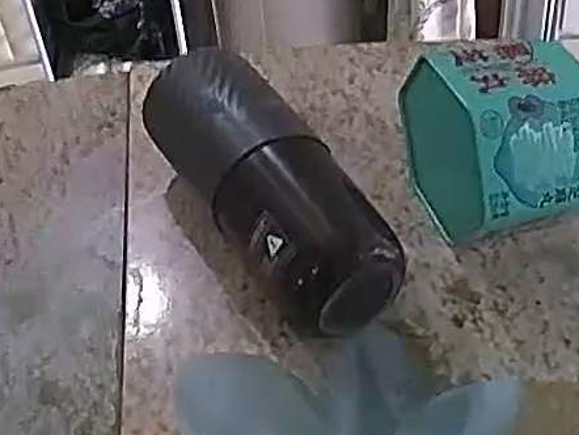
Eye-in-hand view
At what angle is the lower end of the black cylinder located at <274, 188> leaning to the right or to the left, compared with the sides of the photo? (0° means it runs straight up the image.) to the right by 37 degrees
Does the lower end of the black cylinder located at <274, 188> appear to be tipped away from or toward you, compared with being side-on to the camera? toward me
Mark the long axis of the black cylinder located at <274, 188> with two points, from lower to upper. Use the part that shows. <369, 321> and <173, 61>
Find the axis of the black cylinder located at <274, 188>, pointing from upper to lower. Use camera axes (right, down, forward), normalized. x=0.50, y=0.69, z=-0.53
